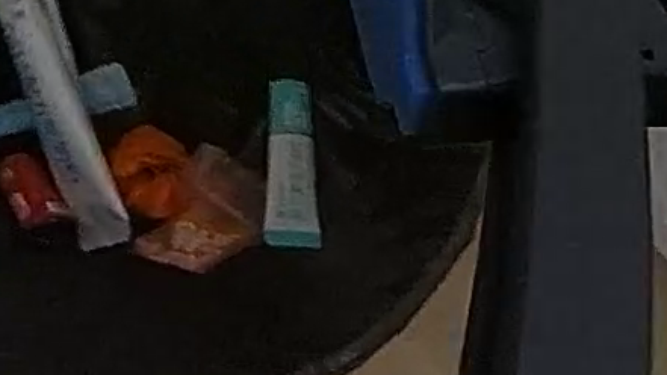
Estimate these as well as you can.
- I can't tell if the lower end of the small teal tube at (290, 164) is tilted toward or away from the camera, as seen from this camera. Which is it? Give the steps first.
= Ends: lower (291, 251); upper (289, 77)
Axis, upper to lower (right, down, forward): (0.05, 0.90, -0.43)
Result: toward
